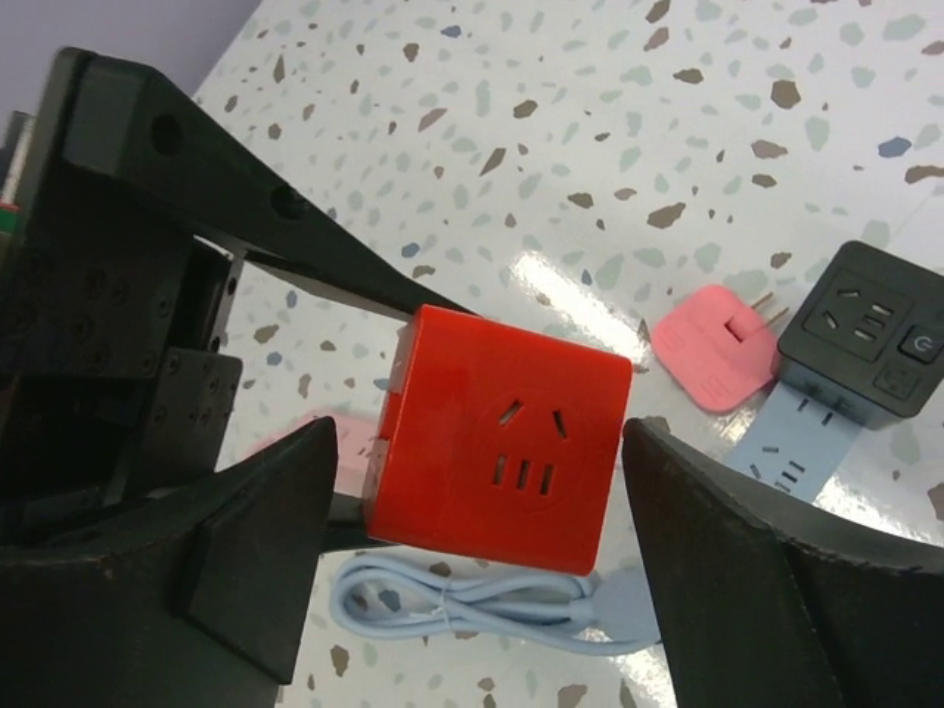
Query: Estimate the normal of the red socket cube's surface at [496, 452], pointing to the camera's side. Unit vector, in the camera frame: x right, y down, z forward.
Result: [0.19, -0.09, -0.98]
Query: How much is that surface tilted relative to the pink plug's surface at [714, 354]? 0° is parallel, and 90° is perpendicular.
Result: 35°
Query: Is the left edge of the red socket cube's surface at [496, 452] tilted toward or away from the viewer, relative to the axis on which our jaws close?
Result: toward
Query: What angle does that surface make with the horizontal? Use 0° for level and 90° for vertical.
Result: 36°
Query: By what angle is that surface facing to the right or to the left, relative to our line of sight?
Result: 13° right
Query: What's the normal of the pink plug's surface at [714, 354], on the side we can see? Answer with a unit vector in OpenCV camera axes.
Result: [-0.39, -0.22, -0.89]
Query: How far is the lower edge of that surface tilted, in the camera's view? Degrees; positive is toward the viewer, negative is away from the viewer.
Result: 13
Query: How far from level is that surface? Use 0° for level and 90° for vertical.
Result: 1°
